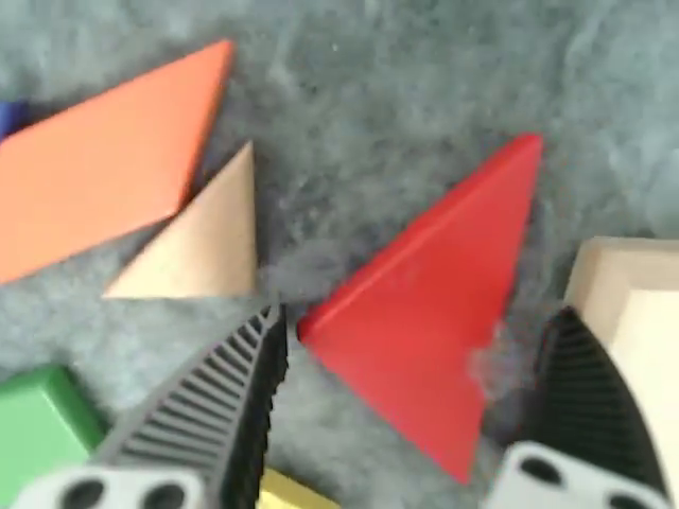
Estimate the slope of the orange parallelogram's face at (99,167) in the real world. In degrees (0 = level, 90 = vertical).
1°.

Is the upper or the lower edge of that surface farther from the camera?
The lower edge.

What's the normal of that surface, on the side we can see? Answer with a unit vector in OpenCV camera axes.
x=0.06, y=0.41, z=-0.91

